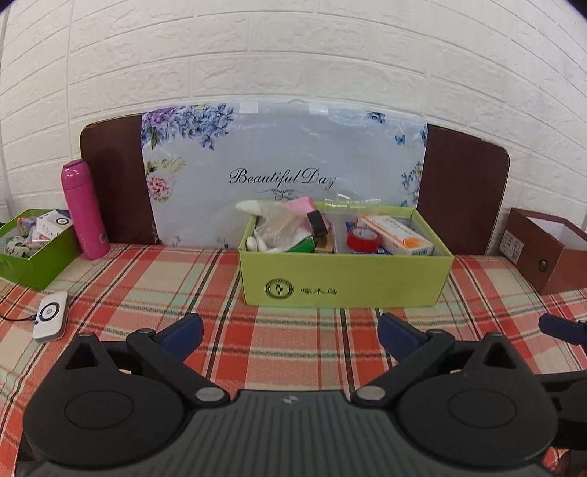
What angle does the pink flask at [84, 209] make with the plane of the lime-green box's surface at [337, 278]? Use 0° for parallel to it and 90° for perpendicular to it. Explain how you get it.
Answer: Ends: lower [99, 257]; upper [73, 160]
Axis, upper to lower (right, down, forward): x=-0.06, y=0.86, z=0.51
Other normal: x=-0.01, y=0.52, z=-0.85
Result: 1 deg
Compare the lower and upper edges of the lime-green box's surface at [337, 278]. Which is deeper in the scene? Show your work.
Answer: Normal (right, down, forward): x=-0.01, y=0.52, z=-0.85
Result: lower
